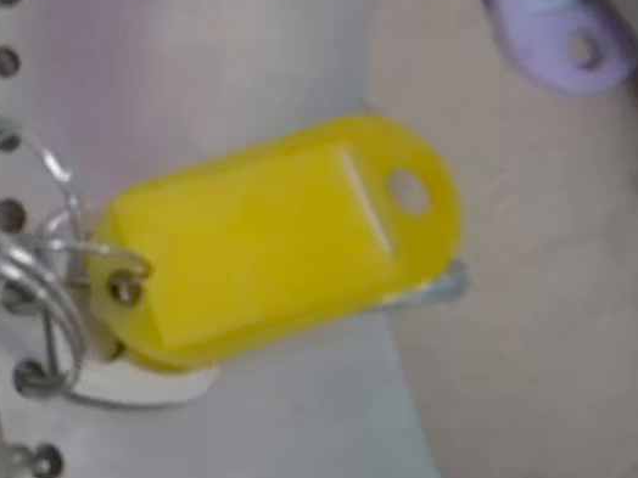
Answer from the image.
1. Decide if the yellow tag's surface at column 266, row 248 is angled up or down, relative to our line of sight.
up
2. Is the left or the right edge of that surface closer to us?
left
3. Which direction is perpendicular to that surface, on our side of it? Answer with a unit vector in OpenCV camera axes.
x=0.46, y=-0.28, z=-0.84
